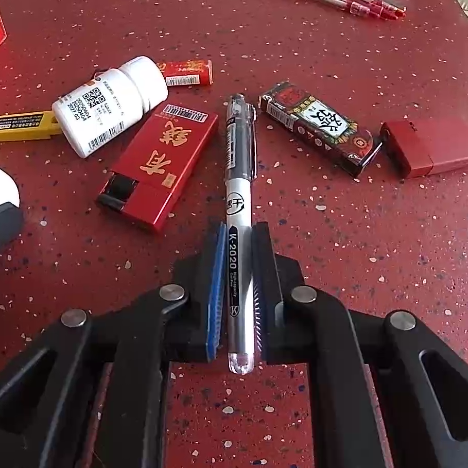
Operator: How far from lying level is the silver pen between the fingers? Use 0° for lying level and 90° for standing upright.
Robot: 1 degree.
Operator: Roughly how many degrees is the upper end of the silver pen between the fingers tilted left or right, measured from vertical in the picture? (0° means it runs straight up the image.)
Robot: 0 degrees.
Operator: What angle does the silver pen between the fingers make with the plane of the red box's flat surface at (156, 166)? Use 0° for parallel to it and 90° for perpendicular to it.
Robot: 1 degree.
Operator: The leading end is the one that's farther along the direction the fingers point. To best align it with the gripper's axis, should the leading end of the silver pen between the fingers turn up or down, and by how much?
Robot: Turn it down by 37 degrees.
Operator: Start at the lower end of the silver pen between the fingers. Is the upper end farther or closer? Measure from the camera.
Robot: Farther.
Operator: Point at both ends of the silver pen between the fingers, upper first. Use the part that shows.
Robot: (238, 94) and (239, 374)
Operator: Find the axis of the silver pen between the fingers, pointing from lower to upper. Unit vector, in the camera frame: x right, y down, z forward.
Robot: x=0.01, y=-0.92, z=0.39
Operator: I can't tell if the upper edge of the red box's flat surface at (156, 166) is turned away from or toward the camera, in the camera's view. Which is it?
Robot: Away from the camera.
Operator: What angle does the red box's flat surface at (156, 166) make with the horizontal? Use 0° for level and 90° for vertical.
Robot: 0 degrees.
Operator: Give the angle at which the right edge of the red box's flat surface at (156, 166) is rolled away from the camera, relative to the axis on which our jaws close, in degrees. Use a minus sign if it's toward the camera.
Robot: 1
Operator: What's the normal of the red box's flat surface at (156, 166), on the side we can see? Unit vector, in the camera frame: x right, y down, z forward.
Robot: x=0.00, y=-0.40, z=-0.92
